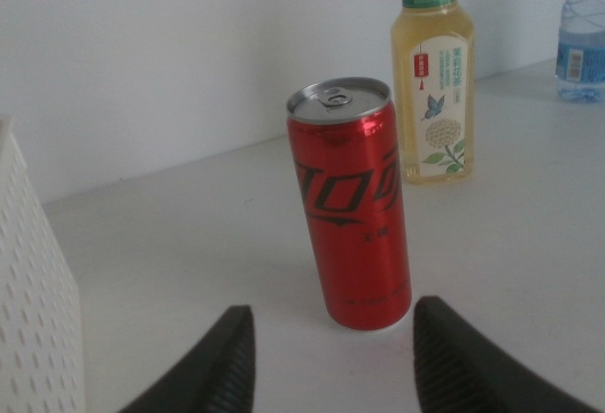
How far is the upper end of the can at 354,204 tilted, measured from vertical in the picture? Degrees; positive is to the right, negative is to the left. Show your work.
Ends: upper 337,78; lower 371,330
Result: -8

